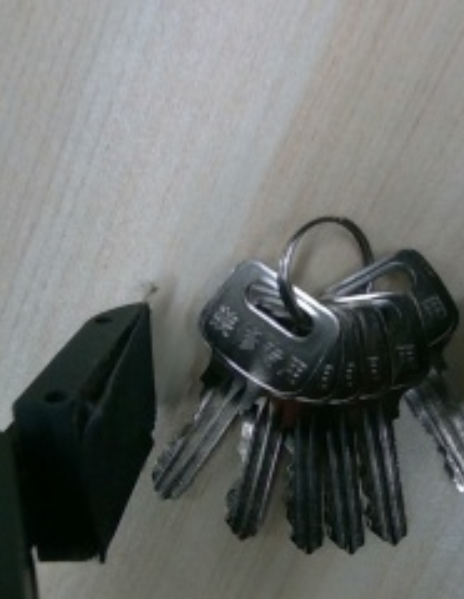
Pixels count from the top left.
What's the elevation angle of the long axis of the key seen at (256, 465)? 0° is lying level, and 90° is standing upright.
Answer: 1 degree
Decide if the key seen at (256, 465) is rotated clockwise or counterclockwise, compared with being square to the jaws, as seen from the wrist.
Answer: Clockwise
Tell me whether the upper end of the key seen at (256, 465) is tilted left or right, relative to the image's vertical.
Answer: Right
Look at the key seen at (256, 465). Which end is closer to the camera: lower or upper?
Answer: Upper
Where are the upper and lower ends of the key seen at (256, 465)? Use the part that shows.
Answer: (270, 398) and (241, 538)
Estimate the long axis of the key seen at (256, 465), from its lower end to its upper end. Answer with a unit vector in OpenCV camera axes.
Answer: [0.18, -0.97, -0.15]
